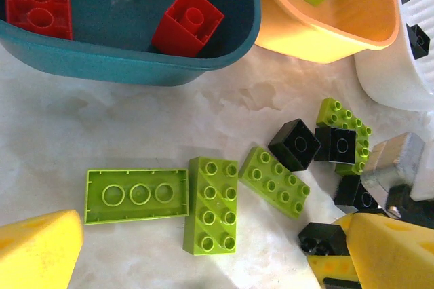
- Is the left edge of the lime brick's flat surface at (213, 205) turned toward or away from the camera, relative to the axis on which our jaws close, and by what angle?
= Toward the camera by 27 degrees
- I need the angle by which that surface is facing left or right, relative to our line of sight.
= Right by 27 degrees
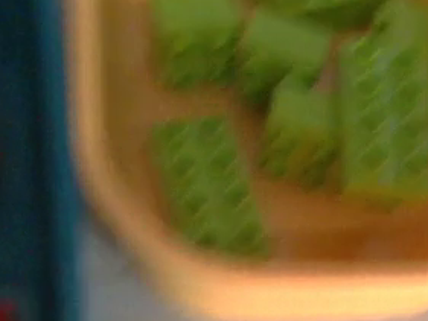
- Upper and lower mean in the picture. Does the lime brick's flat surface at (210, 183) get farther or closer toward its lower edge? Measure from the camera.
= Closer
